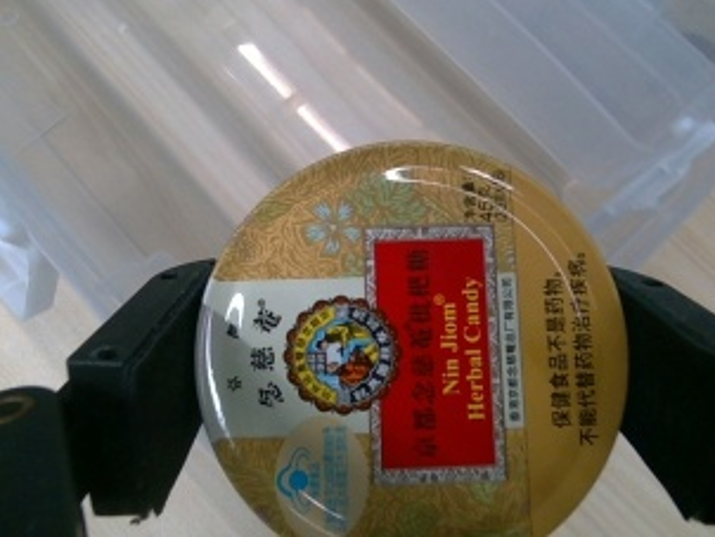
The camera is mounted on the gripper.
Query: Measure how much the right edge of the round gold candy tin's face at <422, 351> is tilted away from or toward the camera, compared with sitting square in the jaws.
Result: 1 degree away
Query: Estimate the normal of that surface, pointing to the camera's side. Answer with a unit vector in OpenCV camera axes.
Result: (0.04, -0.08, -1.00)
